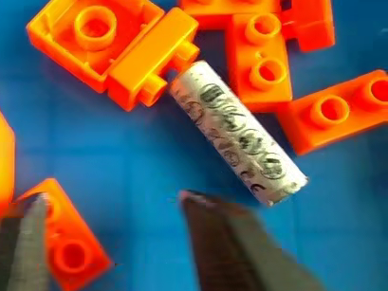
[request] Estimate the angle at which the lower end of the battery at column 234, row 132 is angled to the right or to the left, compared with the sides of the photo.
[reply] 38 degrees to the right
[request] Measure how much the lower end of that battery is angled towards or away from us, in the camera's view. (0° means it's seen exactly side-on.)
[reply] 8 degrees towards us
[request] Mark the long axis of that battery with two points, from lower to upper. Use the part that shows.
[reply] column 286, row 198 and column 185, row 69
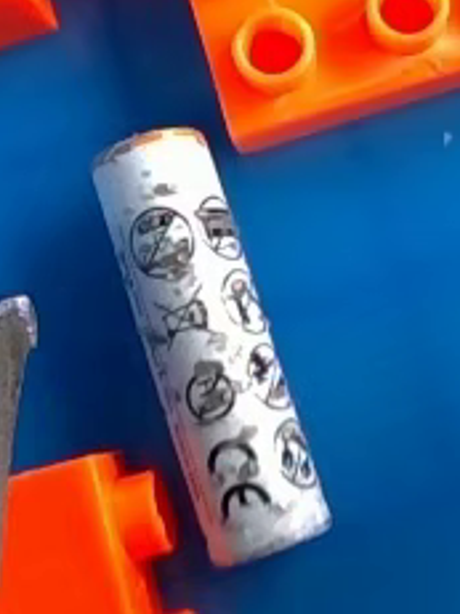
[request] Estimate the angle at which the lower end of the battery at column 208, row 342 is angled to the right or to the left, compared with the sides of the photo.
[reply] 17 degrees to the right
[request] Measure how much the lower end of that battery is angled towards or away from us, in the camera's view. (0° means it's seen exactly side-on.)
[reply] 7 degrees towards us
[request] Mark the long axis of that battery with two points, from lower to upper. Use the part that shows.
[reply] column 275, row 554 and column 143, row 134
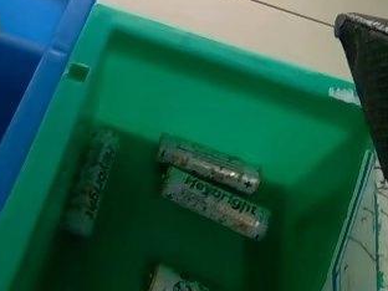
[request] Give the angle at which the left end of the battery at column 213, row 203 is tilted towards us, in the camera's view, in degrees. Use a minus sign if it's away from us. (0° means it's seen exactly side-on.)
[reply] 6
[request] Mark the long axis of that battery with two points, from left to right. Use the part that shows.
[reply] column 163, row 180 and column 267, row 227
